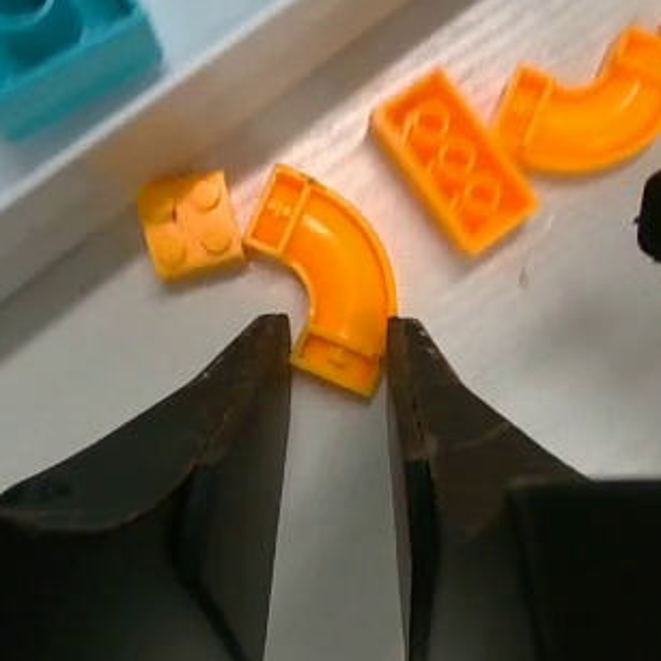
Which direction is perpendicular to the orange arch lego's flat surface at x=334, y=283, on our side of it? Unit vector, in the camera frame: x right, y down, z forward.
(0.00, -0.08, -1.00)

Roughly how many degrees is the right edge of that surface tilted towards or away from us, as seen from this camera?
0°

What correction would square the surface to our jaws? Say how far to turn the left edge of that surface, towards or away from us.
Turn it 4° away from us

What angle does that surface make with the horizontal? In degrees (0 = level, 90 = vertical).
4°

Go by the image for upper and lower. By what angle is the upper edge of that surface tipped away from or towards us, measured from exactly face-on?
8° away

